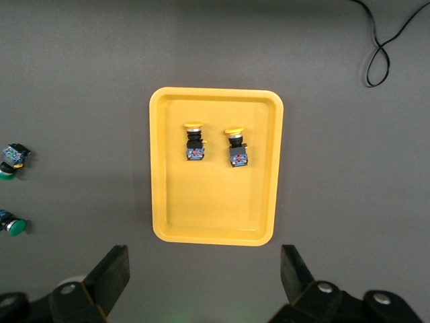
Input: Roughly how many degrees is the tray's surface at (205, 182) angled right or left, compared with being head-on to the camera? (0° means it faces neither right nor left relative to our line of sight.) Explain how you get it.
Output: Normal (right, down, forward): x=-0.05, y=0.22, z=-0.97
Result: left by 5 deg
